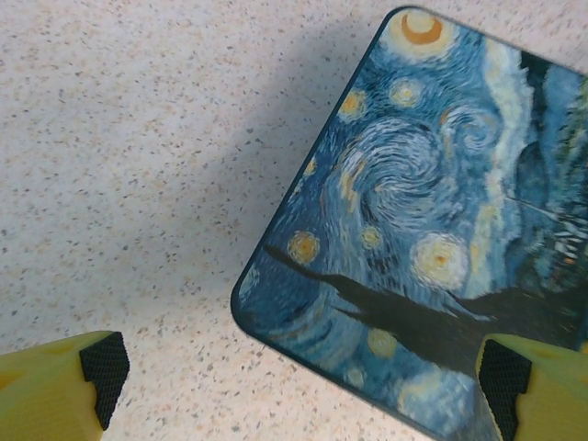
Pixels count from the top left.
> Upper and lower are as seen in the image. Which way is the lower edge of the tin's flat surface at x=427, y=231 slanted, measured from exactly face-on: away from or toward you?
toward me
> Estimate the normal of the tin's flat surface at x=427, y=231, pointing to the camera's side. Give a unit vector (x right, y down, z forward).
x=0.00, y=-0.24, z=-0.97
